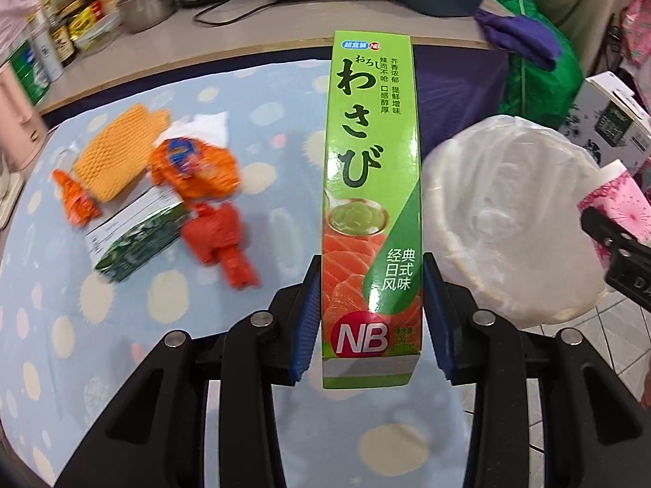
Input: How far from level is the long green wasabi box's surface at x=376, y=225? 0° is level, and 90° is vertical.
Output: 23°
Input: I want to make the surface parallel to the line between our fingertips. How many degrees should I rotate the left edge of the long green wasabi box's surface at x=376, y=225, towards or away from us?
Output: Turn it away from us by 9°
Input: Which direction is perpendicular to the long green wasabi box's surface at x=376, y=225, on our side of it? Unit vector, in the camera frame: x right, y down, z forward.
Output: x=0.01, y=-0.04, z=-1.00
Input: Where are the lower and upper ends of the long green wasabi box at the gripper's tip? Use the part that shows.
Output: x=369, y=390 and x=373, y=30
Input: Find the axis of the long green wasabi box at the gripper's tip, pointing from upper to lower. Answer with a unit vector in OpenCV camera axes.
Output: x=-0.03, y=1.00, z=-0.04
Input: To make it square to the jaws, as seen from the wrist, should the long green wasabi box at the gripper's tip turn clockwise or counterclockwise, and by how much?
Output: 0°
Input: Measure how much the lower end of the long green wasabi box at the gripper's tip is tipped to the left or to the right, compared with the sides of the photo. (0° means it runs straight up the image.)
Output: To the left by 1°
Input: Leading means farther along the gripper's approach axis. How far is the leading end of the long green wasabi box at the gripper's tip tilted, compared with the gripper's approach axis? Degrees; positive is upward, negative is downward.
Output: 60
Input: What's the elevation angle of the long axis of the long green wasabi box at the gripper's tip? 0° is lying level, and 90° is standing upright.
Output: 22°
